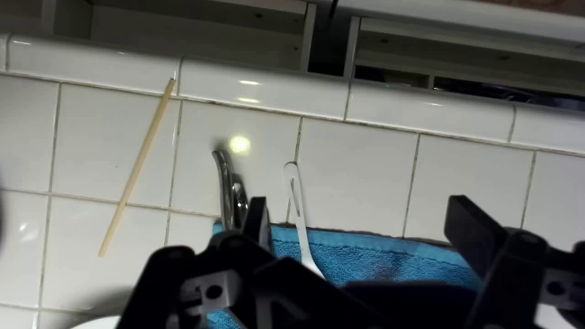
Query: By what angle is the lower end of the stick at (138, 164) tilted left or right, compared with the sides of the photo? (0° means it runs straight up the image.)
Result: Left by 22 degrees
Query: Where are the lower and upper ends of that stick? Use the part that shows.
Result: (100, 256) and (173, 79)
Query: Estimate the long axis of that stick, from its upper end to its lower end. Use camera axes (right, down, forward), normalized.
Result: (-0.40, 0.92, 0.05)
